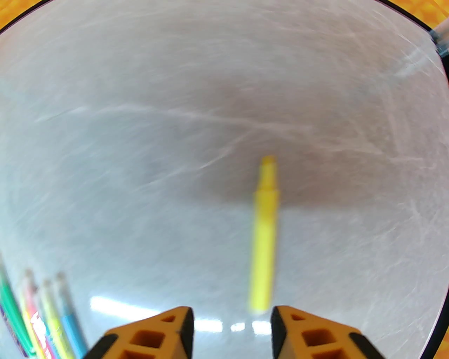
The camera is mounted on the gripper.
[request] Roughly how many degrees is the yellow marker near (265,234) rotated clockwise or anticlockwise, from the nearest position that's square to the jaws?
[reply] Clockwise by 3°.
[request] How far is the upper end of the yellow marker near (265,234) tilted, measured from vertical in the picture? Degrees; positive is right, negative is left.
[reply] 3
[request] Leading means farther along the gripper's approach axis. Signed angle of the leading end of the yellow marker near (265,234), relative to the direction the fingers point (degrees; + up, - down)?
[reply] 60
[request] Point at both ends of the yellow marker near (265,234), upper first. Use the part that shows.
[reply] (267,155) and (259,312)
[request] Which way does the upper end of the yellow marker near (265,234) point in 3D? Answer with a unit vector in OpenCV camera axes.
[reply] [0.04, -0.99, 0.09]
